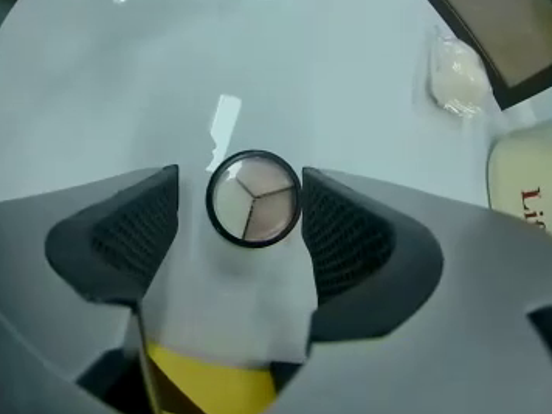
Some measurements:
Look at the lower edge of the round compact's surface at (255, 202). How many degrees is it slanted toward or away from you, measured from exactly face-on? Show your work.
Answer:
Normal (right, down, forward): (0.17, 0.12, -0.98)
Result: 6 deg away from me.
